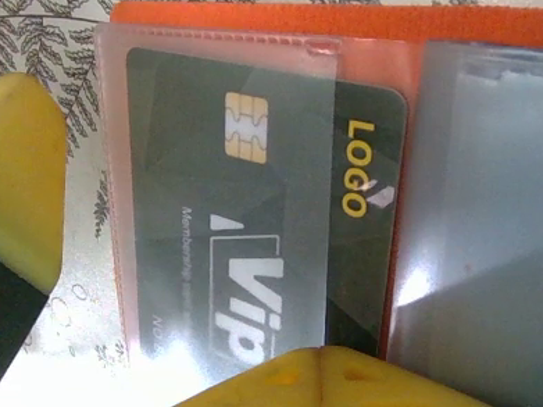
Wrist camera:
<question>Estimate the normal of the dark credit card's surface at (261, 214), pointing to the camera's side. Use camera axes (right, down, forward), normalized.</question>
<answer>[-0.58, 0.26, -0.77]</answer>
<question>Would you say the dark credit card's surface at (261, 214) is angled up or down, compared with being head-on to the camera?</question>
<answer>Down</answer>
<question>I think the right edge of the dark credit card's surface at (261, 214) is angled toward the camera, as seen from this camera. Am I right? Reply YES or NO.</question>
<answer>YES</answer>
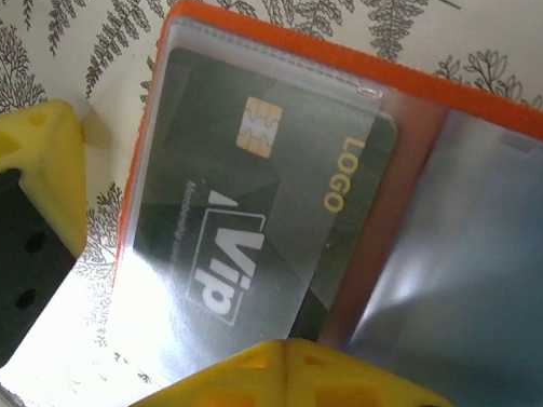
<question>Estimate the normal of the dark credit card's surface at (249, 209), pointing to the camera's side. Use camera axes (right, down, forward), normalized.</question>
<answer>[-0.43, 0.16, -0.89]</answer>
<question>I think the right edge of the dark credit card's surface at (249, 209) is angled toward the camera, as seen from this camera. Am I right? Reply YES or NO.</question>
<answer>YES</answer>
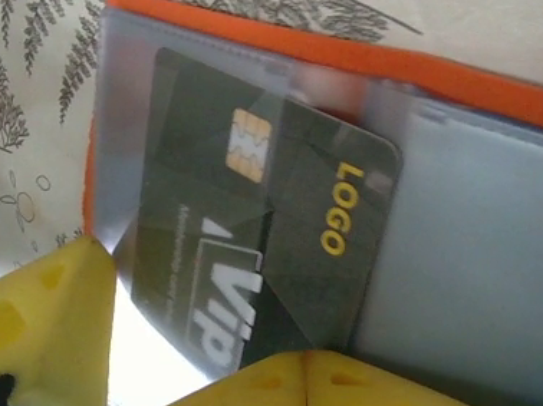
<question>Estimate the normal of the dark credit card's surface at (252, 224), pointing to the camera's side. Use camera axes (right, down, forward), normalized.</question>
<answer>[-0.62, 0.18, -0.77]</answer>
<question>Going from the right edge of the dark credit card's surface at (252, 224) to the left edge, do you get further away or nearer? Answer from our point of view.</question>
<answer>Further away</answer>
